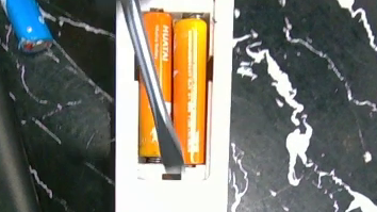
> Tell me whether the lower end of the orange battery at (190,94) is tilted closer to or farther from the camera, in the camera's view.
Closer.
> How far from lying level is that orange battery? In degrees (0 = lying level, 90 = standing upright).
1 degree.
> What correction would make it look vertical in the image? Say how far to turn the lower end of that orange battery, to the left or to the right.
0 degrees.
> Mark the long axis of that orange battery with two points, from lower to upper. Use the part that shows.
(191,164) and (190,16)
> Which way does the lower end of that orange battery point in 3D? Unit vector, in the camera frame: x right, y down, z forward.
(0.01, 0.98, -0.18)
